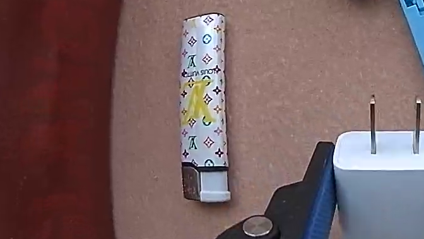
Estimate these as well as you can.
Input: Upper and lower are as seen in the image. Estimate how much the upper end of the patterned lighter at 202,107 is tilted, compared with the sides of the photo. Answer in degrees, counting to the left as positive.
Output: -1
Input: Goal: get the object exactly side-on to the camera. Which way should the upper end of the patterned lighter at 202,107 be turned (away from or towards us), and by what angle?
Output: turn it towards us by 7 degrees
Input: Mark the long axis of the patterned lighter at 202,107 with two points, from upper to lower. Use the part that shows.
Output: 207,12 and 204,202
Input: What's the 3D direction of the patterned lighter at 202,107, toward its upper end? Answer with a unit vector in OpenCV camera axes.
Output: x=0.02, y=-1.00, z=0.09
